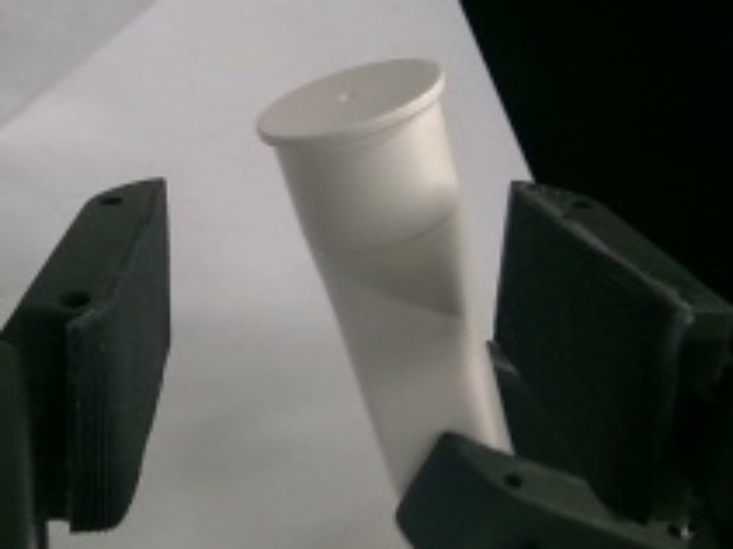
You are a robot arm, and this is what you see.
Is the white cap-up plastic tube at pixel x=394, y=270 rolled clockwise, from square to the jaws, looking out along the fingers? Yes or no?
no

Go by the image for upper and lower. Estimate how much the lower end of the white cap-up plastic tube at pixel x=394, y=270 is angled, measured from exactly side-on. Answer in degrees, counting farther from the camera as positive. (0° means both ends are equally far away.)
34

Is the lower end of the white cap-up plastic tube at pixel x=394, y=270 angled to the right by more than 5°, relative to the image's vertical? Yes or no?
yes

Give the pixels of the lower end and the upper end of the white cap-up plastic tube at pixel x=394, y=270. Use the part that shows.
x=454, y=475 and x=336, y=73

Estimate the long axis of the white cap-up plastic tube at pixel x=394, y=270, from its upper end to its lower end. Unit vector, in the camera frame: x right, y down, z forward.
x=0.25, y=0.82, z=0.52

